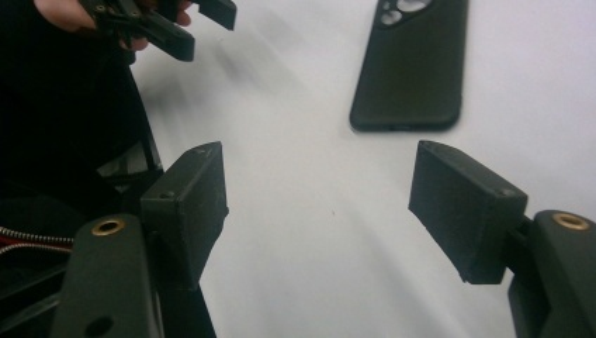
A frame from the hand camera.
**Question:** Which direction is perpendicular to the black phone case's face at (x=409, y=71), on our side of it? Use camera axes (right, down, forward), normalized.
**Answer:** x=-0.40, y=-0.46, z=-0.79

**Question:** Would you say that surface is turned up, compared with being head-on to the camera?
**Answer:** Yes.

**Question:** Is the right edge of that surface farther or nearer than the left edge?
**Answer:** Nearer.

